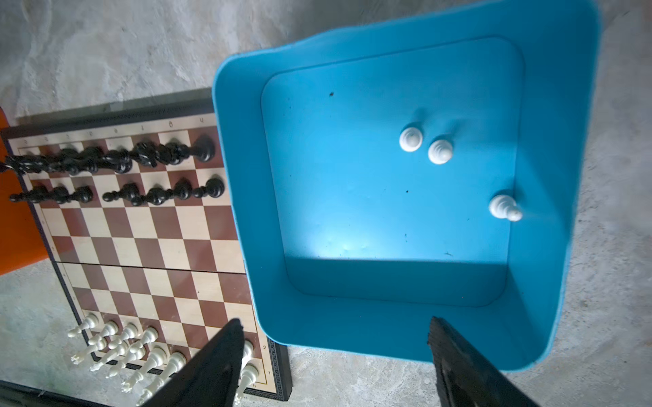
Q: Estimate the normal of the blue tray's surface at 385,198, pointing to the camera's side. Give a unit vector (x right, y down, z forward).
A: (-0.25, 0.27, -0.93)
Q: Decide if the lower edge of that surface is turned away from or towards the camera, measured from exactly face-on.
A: Away.
